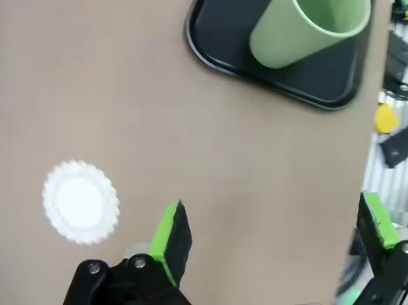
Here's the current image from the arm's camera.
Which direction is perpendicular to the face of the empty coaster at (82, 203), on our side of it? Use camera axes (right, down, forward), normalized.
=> x=0.19, y=-0.05, z=-0.98
